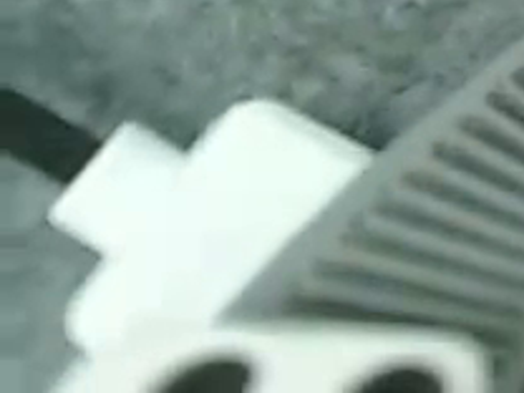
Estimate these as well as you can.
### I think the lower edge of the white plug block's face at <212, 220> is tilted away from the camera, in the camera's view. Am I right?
no

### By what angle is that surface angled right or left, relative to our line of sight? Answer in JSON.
{"direction": "left", "degrees": 6}

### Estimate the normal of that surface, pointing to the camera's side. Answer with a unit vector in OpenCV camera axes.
[-0.07, -0.16, -0.99]

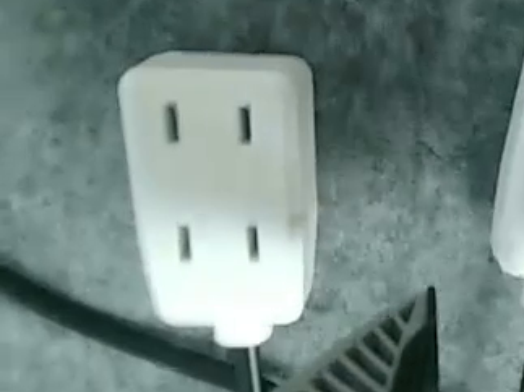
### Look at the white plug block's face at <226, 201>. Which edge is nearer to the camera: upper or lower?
upper

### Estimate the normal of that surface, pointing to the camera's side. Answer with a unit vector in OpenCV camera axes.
[-0.18, 0.34, -0.92]

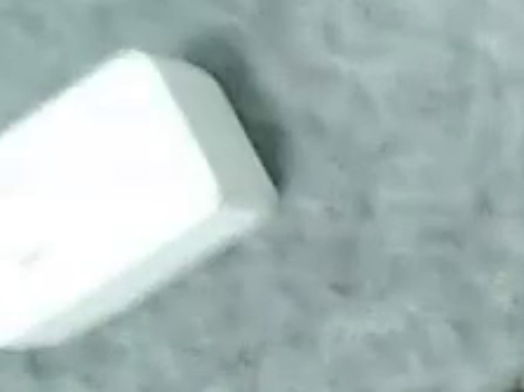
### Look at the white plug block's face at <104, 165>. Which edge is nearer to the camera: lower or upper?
lower

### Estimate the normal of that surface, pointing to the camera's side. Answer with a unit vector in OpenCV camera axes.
[-0.53, -0.12, -0.84]

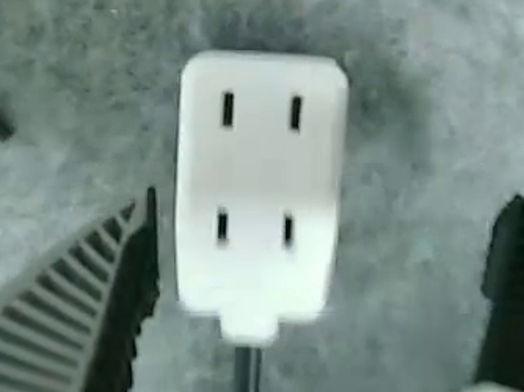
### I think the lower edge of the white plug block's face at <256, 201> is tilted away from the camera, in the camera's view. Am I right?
yes

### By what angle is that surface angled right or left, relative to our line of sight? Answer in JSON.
{"direction": "left", "degrees": 7}

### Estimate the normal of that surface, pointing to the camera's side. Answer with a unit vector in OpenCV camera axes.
[-0.10, 0.38, -0.92]

